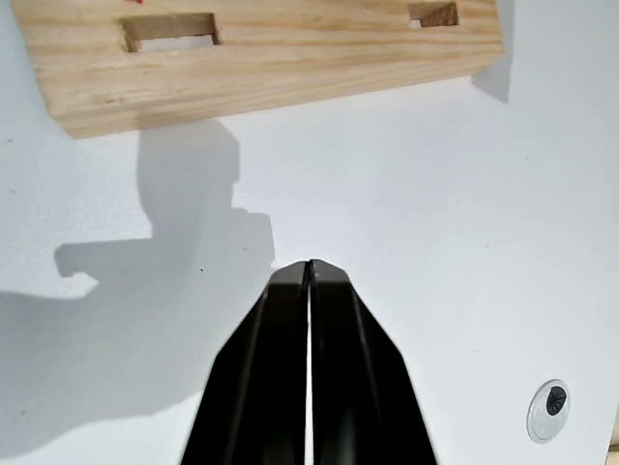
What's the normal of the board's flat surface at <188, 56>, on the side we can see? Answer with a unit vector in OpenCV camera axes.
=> x=0.37, y=0.04, z=-0.93
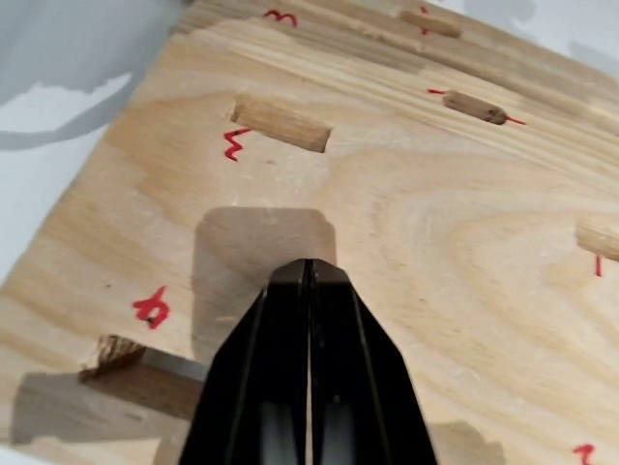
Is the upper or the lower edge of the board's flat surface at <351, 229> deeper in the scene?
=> Upper.
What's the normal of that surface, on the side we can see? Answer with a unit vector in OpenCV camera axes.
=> x=0.12, y=-0.37, z=-0.92
